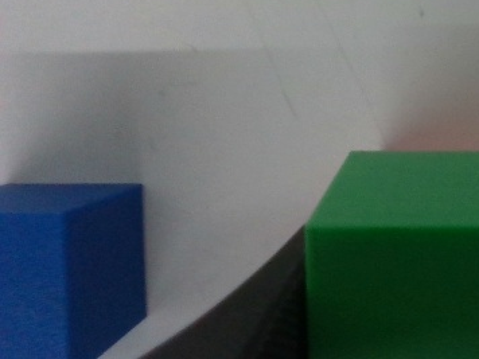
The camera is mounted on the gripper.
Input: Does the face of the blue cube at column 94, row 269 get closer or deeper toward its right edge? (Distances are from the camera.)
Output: deeper
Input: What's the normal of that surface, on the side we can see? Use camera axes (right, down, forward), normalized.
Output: [0.94, -0.01, -0.35]
